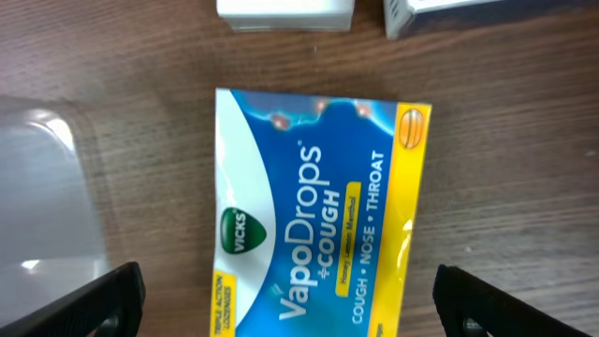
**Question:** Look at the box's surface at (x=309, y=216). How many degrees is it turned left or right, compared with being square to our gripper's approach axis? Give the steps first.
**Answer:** Normal (right, down, forward): (-0.05, 0.15, -0.99)
Fingers: (0.00, -0.42, 0.91)
Result: Left by 3 deg.

